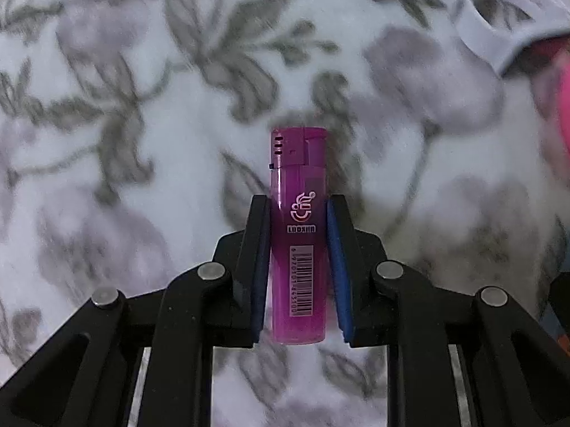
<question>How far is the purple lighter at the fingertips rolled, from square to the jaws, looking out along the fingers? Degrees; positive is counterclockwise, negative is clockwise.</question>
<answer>-2</answer>
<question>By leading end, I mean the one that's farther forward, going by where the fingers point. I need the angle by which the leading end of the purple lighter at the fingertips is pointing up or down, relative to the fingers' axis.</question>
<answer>63 degrees up.</answer>
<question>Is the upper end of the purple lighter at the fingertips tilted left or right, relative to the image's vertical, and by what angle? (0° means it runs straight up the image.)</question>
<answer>2 degrees right.</answer>
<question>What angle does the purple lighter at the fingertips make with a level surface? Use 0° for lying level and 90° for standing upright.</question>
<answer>1 degree.</answer>
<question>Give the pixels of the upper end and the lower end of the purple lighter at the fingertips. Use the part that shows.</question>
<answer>(301,127) and (295,344)</answer>
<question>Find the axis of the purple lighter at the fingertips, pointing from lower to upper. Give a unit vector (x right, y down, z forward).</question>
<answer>(0.03, -1.00, -0.07)</answer>
